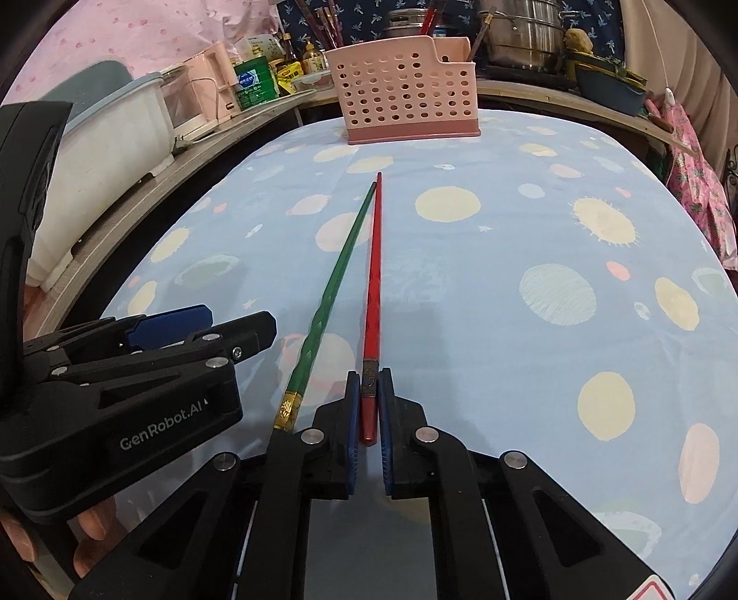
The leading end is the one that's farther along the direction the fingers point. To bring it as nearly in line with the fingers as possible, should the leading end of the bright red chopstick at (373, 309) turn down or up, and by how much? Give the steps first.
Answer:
Ends: upper (379, 172); lower (366, 445)
Axis, lower to upper (right, down, forward): [0.05, -0.74, 0.67]
Fingers: [0.01, -0.22, 0.98]
Result: turn it 35 degrees down
